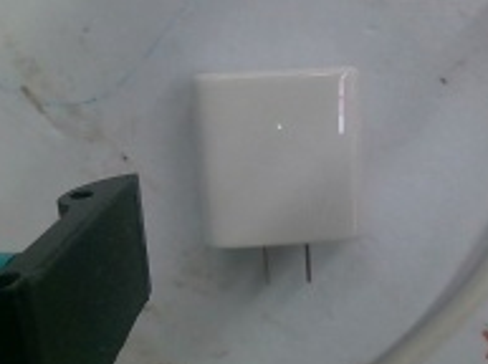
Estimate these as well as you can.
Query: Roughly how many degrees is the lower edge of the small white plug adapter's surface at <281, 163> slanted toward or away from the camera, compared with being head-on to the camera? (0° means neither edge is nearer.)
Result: away by 5°
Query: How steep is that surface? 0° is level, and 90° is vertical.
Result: 2°
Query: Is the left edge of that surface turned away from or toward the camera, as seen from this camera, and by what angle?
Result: away by 1°
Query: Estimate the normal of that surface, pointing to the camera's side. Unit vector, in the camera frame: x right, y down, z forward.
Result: x=-0.08, y=0.12, z=-0.99
